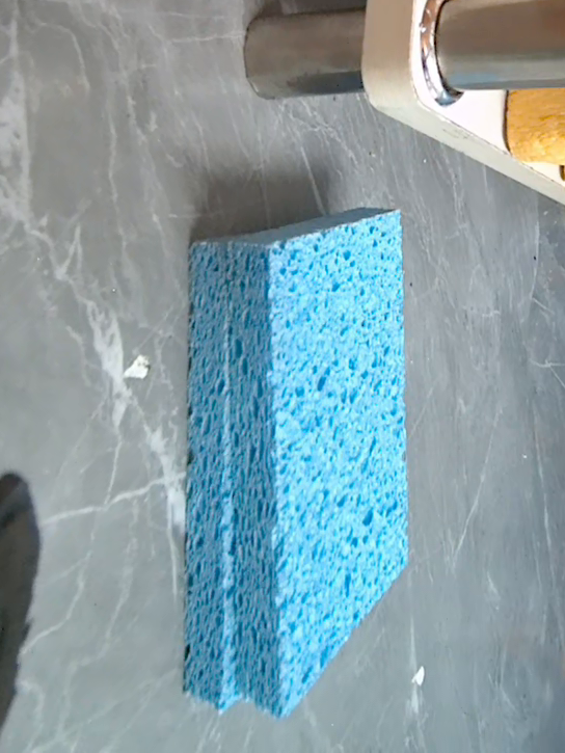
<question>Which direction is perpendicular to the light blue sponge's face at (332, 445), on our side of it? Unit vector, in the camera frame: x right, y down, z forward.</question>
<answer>(0.80, 0.17, -0.57)</answer>
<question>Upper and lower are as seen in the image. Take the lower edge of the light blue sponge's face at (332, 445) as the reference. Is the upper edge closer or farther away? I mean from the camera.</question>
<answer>Closer</answer>
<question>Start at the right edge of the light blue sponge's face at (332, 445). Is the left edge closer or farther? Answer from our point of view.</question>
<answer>Closer</answer>
